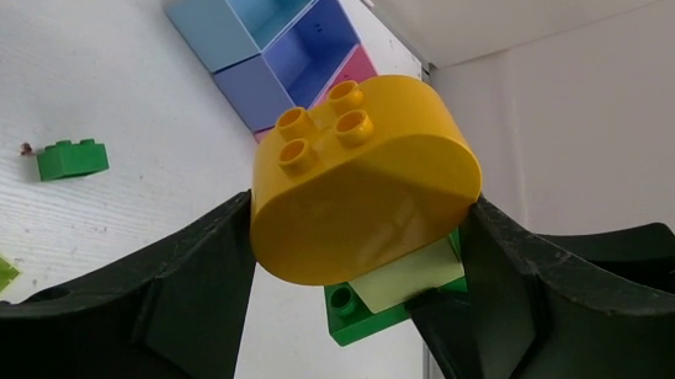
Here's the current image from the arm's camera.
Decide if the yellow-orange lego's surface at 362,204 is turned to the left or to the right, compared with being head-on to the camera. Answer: right
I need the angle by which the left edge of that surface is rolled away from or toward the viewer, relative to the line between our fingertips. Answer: toward by 10°
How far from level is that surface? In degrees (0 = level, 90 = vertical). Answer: 62°
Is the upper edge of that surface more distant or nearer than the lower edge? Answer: nearer
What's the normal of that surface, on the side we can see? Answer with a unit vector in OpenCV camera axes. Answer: (0.11, 0.60, -0.79)
